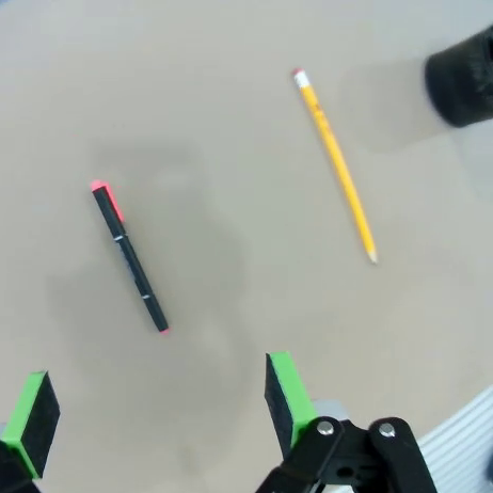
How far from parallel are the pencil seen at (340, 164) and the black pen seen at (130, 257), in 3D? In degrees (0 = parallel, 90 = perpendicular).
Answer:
1°
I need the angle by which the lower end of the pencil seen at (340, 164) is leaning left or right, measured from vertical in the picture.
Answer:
22° right
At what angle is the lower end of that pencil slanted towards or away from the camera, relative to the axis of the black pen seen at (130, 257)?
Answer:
1° away from the camera
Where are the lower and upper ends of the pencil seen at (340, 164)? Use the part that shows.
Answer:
(375, 263) and (295, 69)
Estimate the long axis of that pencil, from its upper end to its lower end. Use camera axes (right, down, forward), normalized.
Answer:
x=0.38, y=0.91, z=0.16
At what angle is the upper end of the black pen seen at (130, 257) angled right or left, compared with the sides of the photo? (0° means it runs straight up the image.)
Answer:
24° left
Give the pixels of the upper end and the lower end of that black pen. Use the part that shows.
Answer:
(96, 180) and (165, 333)
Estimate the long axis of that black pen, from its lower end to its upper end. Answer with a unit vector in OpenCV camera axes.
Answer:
x=-0.37, y=-0.92, z=-0.16
